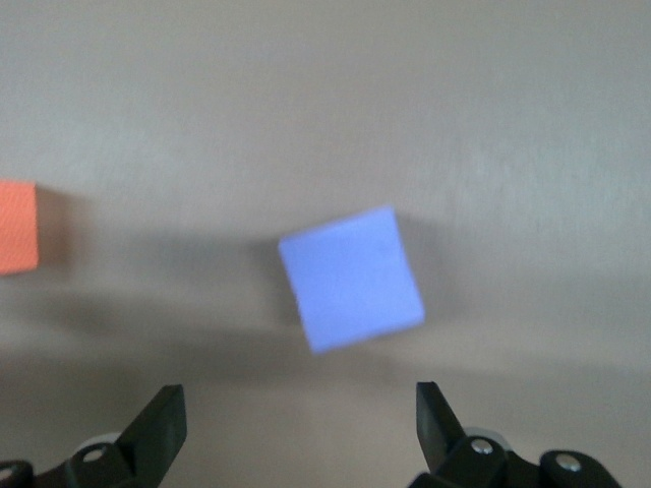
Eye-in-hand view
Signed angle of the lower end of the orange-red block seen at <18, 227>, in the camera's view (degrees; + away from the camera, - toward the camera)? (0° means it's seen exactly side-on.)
-3
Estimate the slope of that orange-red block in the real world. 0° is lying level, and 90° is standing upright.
4°.
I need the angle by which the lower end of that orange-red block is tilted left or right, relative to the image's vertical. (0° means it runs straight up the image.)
Left by 1°.
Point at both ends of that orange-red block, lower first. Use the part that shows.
<18, 273> and <19, 181>
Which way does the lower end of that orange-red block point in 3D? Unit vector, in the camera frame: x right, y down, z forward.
[0.01, 1.00, -0.02]
